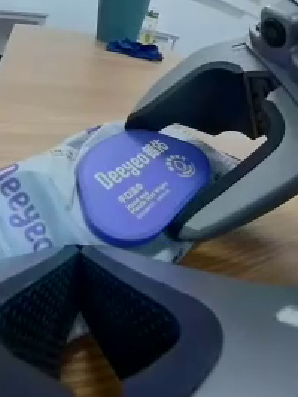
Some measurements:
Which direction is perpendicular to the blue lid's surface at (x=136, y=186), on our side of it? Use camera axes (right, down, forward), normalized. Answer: (0.38, -0.55, -0.74)
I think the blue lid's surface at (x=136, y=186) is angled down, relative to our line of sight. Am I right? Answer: no
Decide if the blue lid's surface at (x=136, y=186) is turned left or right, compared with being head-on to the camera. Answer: right
